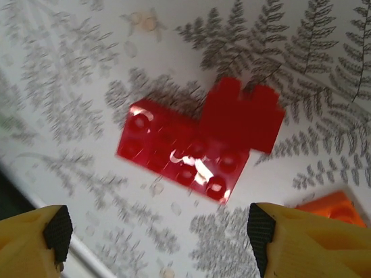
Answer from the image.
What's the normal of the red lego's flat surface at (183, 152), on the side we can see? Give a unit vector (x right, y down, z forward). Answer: (-0.20, 0.32, -0.92)
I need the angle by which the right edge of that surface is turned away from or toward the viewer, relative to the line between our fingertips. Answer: Toward the viewer by 18°
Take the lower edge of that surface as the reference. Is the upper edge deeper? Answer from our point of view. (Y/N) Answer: N
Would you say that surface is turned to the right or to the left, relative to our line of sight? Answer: To the left
